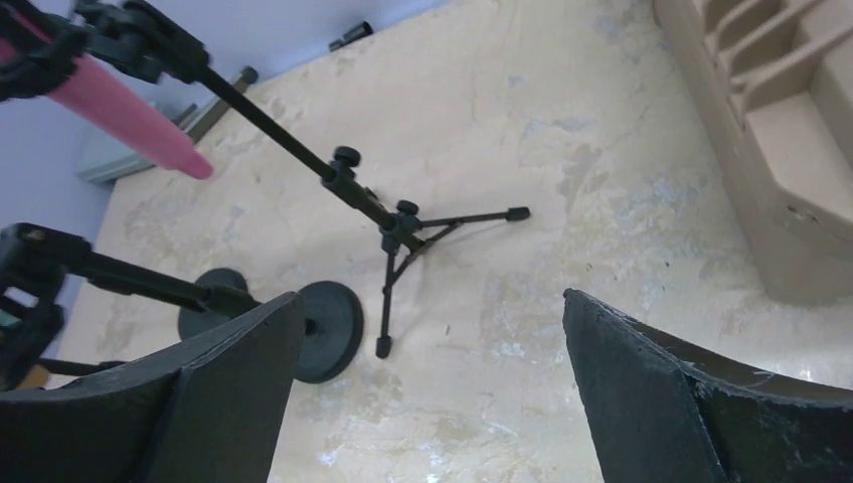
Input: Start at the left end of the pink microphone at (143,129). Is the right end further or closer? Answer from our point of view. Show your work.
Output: Ends: right (209,176); left (63,72)
Axis, left to right (right, down, forward): (0.16, 0.31, 0.94)
Result: Further
